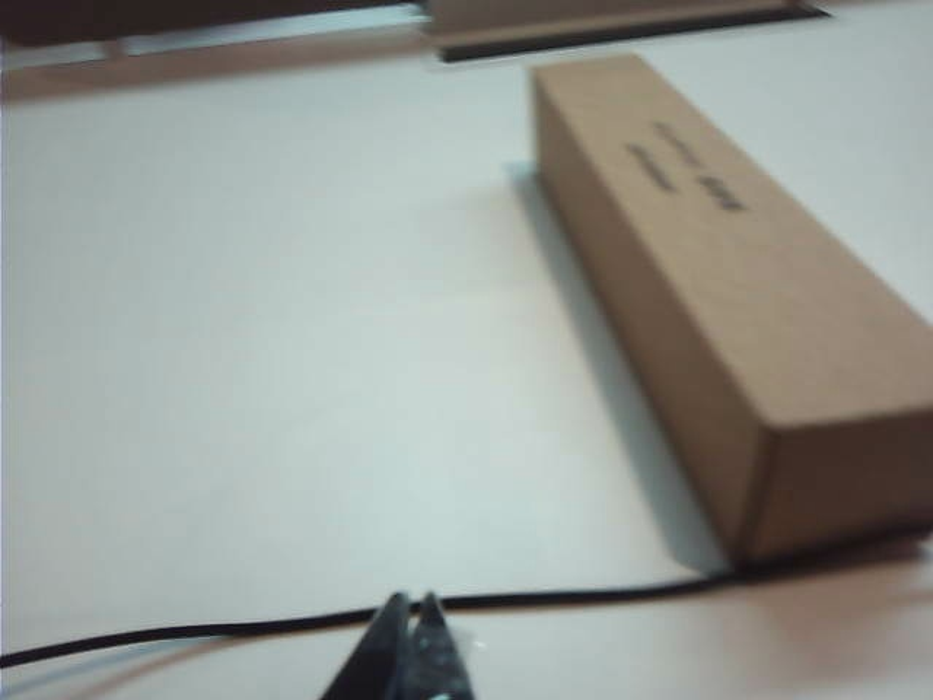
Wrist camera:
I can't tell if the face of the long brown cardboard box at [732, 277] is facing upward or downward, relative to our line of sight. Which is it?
up

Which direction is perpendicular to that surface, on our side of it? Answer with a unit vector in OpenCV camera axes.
x=-0.10, y=-0.75, z=-0.66

